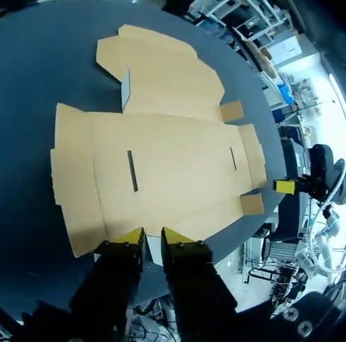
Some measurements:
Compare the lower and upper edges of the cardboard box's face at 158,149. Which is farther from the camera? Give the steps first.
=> Normal (right, down, forward): x=0.56, y=-0.14, z=-0.82
Result: Upper.
